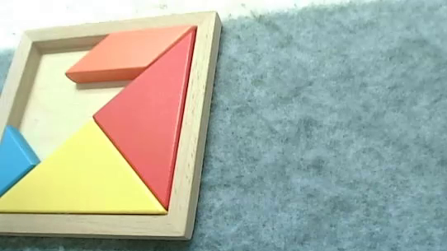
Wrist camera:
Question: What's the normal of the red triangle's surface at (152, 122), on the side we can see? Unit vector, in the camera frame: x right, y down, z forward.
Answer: (-0.31, -0.47, -0.83)

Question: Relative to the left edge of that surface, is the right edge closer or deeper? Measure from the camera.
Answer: closer

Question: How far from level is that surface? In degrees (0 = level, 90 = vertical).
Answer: 0°

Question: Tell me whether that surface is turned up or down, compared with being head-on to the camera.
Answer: up

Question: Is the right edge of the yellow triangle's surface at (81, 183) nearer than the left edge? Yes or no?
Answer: yes

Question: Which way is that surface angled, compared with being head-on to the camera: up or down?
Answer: up

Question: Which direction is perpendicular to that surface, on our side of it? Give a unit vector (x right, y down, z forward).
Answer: (-0.31, -0.46, -0.83)

